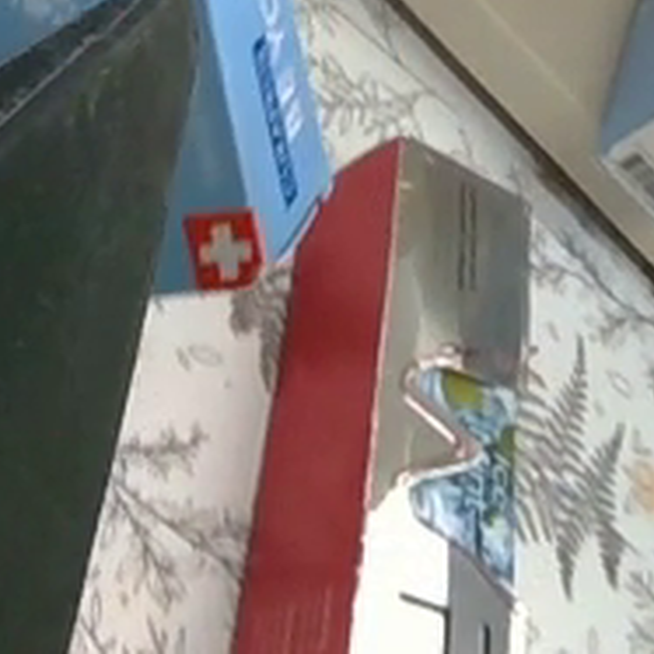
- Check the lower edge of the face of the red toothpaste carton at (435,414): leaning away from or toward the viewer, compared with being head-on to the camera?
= toward the viewer
